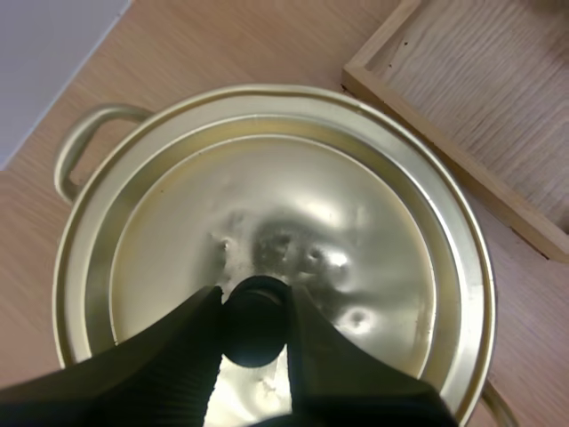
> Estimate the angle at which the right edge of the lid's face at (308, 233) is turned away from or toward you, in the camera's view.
toward me by 2°
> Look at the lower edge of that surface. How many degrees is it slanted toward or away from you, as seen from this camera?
away from me by 4°
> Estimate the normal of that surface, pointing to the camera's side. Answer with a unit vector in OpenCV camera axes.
[-0.11, 0.01, -0.99]
